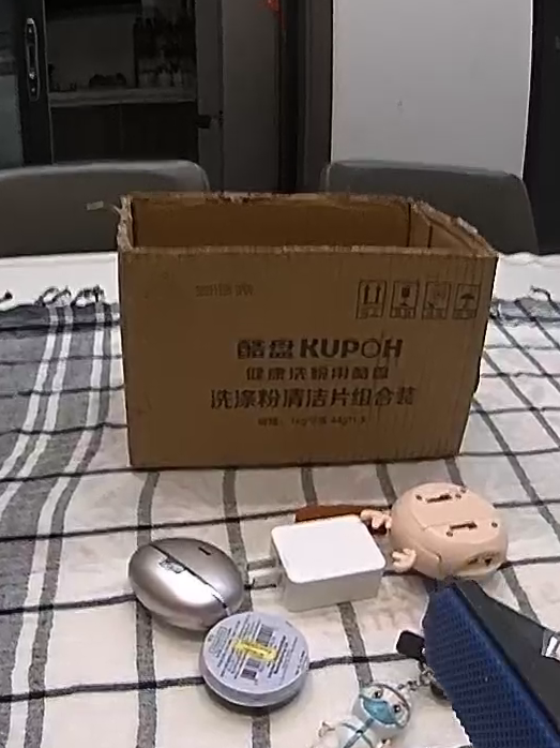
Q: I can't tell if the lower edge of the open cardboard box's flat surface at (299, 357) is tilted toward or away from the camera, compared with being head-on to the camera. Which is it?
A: Away
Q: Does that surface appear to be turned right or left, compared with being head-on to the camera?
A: Right
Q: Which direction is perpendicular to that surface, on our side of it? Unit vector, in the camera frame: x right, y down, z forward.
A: (0.15, 0.48, -0.86)
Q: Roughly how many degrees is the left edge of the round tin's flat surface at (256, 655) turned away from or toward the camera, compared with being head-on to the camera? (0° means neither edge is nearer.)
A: Toward by 6 degrees
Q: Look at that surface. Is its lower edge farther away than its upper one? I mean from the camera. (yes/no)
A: No
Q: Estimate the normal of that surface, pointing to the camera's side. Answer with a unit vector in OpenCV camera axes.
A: (0.08, -0.87, -0.49)
